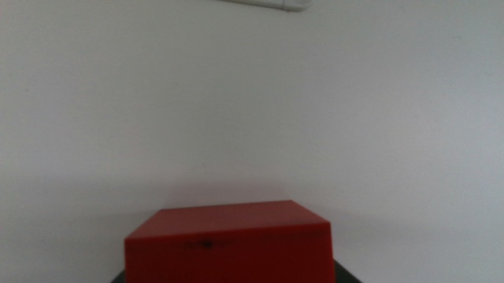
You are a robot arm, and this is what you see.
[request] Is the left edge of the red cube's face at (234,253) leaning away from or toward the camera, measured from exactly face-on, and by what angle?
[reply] toward by 6 degrees
